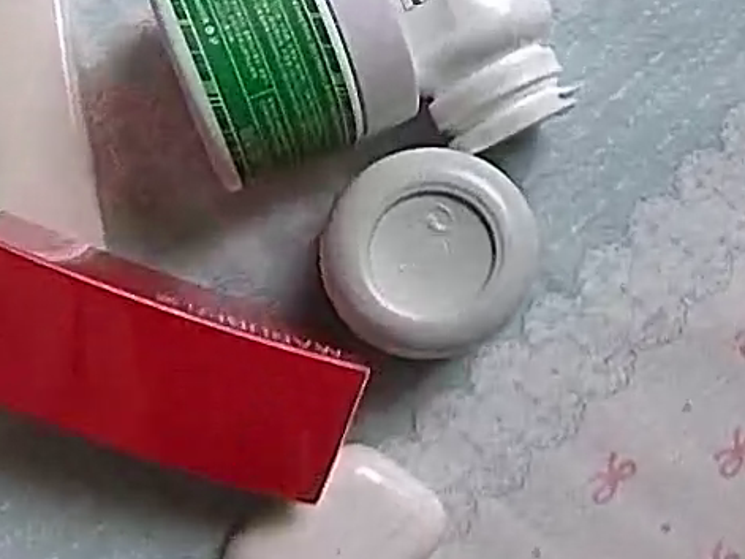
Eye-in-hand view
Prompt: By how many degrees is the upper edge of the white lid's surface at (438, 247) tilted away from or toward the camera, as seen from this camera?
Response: 0 degrees

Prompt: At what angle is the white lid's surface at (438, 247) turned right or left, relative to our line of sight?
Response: right by 6 degrees

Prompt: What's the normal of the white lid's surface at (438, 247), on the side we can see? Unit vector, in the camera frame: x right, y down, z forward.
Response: x=0.03, y=0.04, z=-1.00

